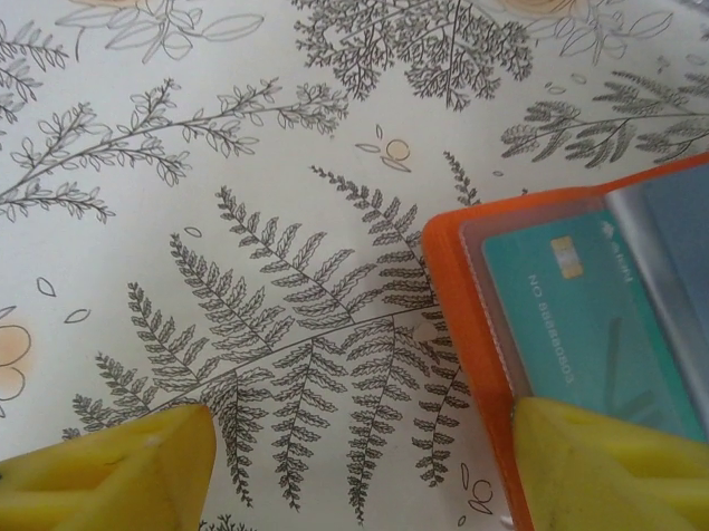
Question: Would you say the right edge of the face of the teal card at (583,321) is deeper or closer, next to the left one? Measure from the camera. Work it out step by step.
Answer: Normal (right, down, forward): [0.22, -0.22, -0.95]
Result: Deeper

